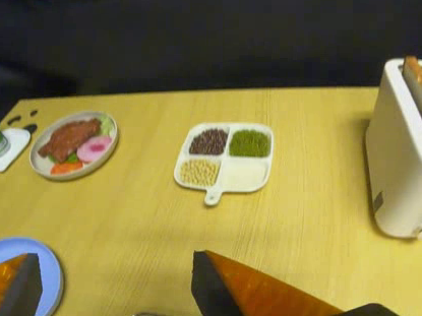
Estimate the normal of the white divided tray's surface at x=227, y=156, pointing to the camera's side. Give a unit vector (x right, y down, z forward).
x=-0.16, y=-0.67, z=-0.72

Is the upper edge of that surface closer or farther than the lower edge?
farther

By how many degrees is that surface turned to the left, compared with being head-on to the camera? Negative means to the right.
10

